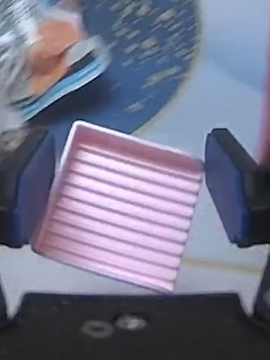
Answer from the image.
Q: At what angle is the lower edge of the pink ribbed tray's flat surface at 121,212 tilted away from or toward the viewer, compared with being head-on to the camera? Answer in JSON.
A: {"direction": "toward", "degrees": 14}
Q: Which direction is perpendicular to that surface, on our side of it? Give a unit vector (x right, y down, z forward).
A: x=0.07, y=-0.30, z=-0.95
